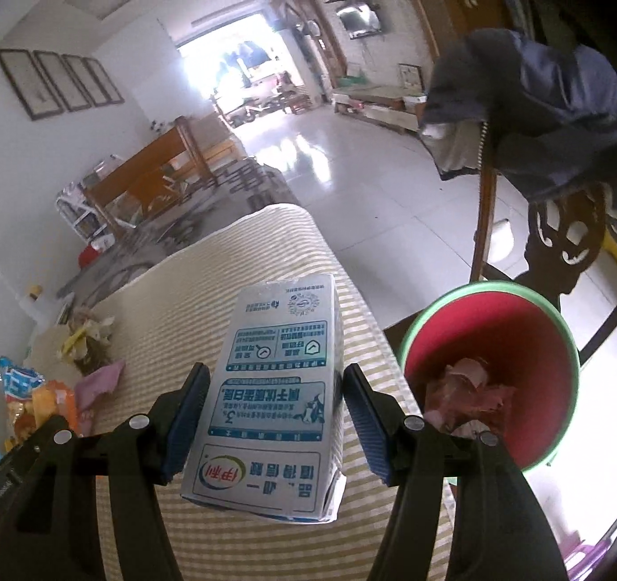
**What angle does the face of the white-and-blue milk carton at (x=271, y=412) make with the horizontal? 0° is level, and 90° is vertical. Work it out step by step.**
Normal (right, down, forward): x=-0.19, y=-0.62, z=-0.76
Up: x=-0.31, y=-0.64, z=-0.70
Result: 8 degrees

